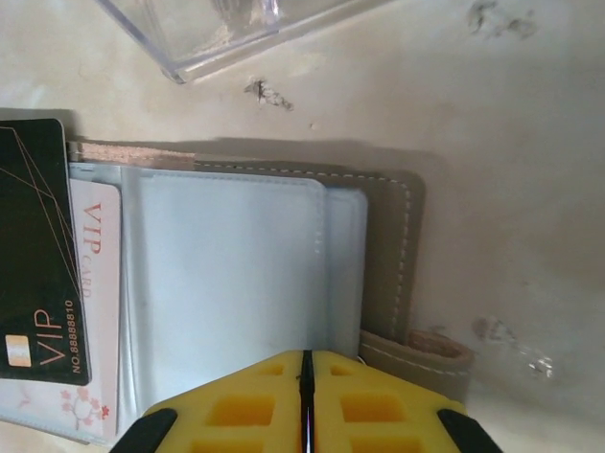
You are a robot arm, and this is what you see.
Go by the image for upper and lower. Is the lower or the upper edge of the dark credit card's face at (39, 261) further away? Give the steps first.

Normal (right, down, forward): (-0.17, 0.15, -0.97)
Result: lower

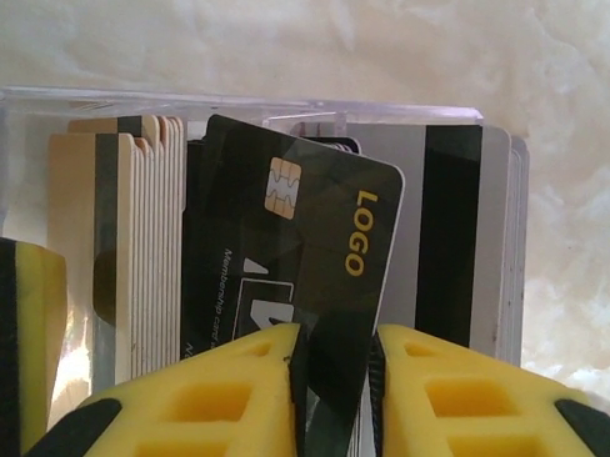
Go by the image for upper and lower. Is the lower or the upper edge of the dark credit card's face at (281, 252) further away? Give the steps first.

Normal (right, down, forward): (-0.47, 0.14, -0.87)
Result: lower

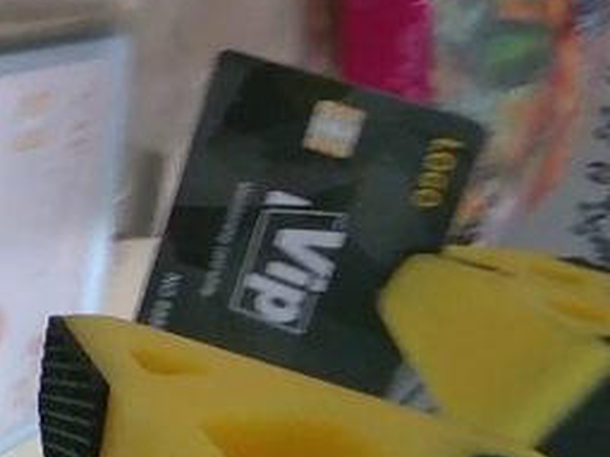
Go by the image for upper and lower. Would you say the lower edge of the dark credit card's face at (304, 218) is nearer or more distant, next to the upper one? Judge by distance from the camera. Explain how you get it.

Normal (right, down, forward): (-0.12, 0.23, -0.97)
Result: more distant

